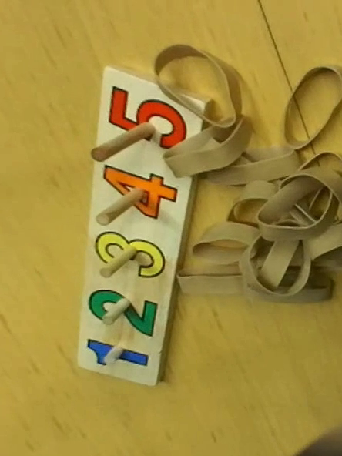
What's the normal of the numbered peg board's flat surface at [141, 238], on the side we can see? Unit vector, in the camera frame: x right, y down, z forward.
x=-0.40, y=0.41, z=-0.82
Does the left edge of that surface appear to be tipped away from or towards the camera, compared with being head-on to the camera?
Away
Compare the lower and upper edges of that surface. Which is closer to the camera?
Upper
